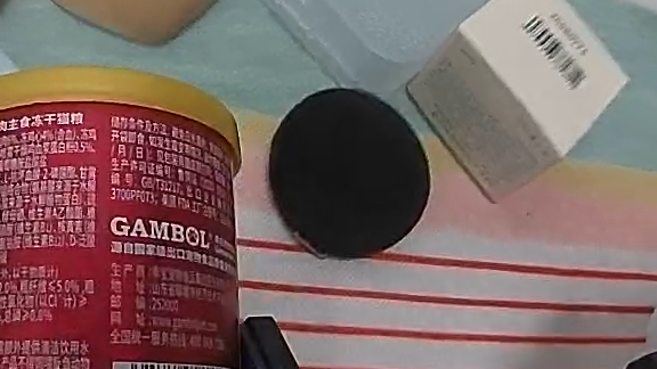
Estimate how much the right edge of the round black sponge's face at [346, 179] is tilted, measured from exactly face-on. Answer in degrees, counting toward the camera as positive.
-22

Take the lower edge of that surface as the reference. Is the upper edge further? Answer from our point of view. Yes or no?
yes

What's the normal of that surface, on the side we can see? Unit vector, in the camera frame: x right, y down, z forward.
[0.34, -0.23, -0.91]

